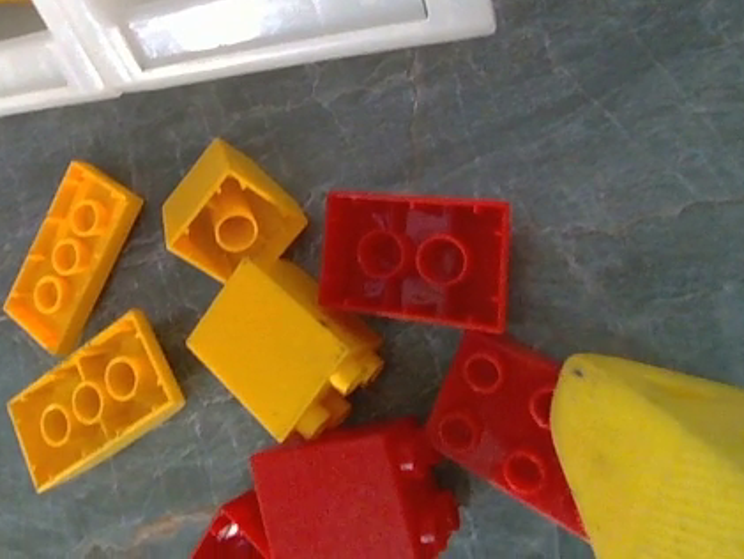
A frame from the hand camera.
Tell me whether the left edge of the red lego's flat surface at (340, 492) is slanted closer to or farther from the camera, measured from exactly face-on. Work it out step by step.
Normal (right, down, forward): [-0.29, 0.02, -0.96]
Result: farther from the camera
